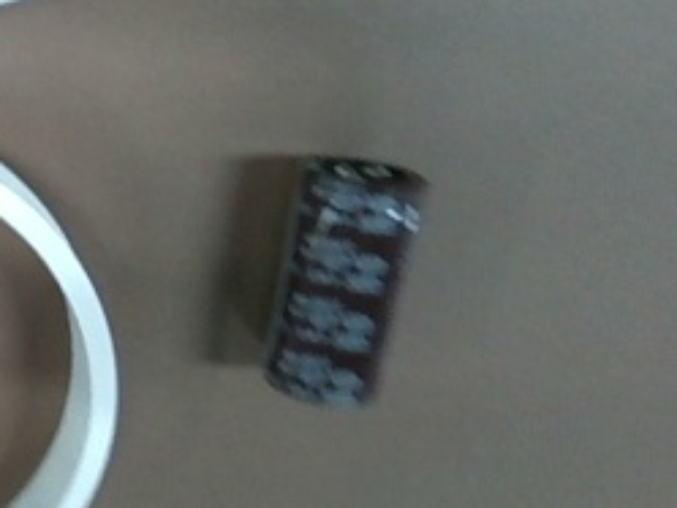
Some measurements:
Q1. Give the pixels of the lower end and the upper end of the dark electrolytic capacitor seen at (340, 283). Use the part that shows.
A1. (308, 401) and (373, 162)

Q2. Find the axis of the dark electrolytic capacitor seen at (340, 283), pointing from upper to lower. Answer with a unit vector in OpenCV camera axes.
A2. [-0.22, 0.93, 0.28]

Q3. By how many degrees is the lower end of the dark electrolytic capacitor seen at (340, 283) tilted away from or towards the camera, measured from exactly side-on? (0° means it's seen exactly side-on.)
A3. Away from the camera by 18°

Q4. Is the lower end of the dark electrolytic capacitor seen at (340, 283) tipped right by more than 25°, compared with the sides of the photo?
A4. No

